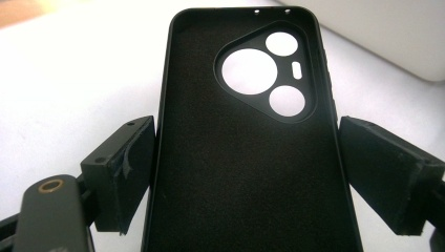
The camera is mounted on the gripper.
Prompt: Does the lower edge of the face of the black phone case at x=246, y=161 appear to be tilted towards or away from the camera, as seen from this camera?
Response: Towards the camera

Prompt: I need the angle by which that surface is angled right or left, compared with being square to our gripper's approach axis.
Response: 1° left

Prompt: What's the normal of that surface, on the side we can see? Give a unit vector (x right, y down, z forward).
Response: x=-0.01, y=-0.41, z=-0.91

